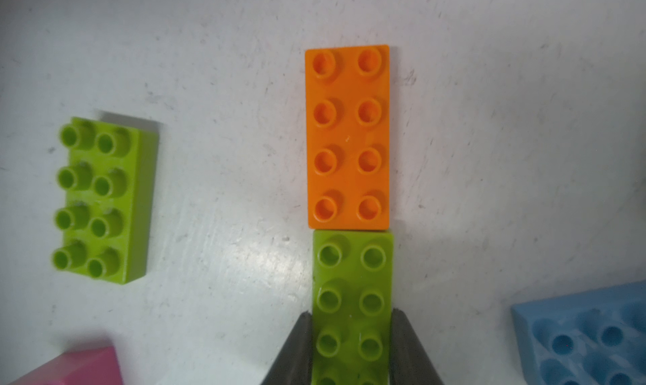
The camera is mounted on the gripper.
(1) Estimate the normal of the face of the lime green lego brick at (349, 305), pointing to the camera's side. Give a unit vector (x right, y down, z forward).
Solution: (-0.09, 0.04, -1.00)
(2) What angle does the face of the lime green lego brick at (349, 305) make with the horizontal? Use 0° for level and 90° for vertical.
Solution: 3°
